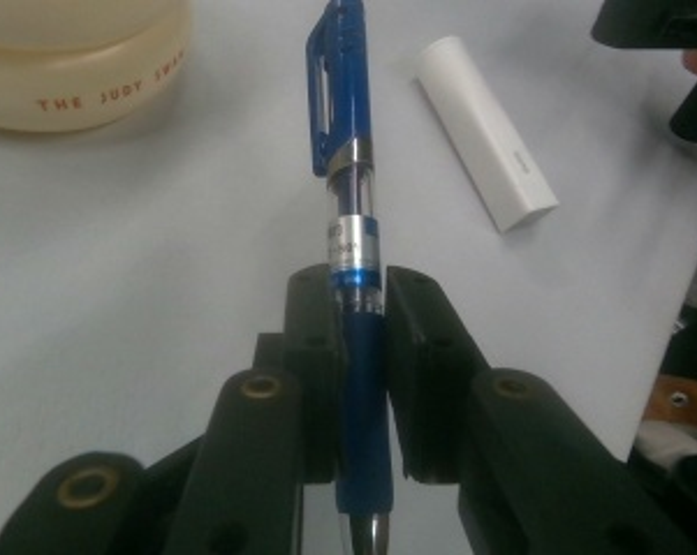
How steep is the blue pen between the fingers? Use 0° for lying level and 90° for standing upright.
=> 8°
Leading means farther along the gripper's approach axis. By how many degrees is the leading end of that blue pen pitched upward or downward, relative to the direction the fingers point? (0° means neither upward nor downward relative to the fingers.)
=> Upward by 56°
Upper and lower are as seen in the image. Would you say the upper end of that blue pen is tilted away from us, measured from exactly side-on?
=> Yes
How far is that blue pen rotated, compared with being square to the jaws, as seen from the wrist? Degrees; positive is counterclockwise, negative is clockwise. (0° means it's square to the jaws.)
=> 3
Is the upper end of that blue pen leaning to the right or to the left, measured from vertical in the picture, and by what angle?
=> To the left by 4°
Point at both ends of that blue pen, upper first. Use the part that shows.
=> x=334, y=0 and x=375, y=554
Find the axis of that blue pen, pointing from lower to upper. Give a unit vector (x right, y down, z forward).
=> (-0.07, -0.96, 0.28)
